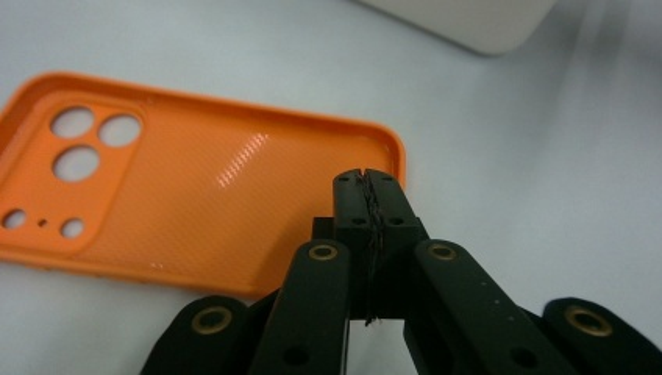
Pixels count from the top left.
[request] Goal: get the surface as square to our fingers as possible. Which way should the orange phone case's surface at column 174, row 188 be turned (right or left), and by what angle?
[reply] Turn it left by 7 degrees
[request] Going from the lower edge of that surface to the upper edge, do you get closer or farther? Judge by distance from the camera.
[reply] Farther
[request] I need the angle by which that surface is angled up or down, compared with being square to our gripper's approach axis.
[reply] Up by 44 degrees
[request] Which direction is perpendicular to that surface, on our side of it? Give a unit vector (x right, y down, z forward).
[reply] (0.09, -0.45, -0.89)
